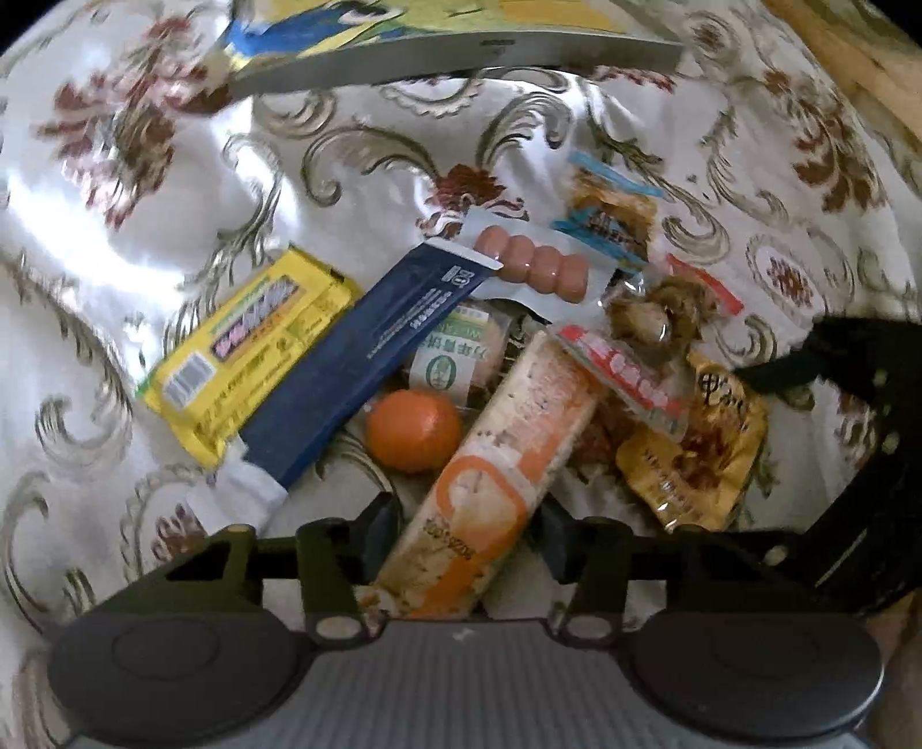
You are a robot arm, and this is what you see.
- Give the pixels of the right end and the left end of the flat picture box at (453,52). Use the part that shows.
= (682,66) and (229,100)
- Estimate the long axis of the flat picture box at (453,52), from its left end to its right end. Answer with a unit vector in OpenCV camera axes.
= [0.93, -0.30, 0.21]
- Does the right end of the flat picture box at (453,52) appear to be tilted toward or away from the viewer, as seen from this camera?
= Away from the viewer
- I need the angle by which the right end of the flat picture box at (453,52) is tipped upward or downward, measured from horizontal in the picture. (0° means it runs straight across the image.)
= Upward by 4°
